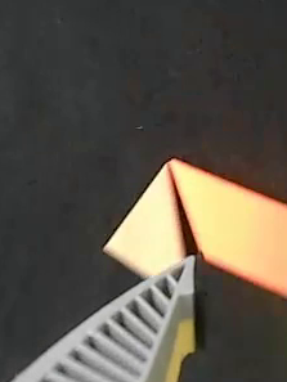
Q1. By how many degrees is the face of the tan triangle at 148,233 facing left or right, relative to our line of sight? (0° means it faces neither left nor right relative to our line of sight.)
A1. Left by 16 deg.

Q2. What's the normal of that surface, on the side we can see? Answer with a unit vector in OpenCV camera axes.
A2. [-0.28, -0.19, -0.94]

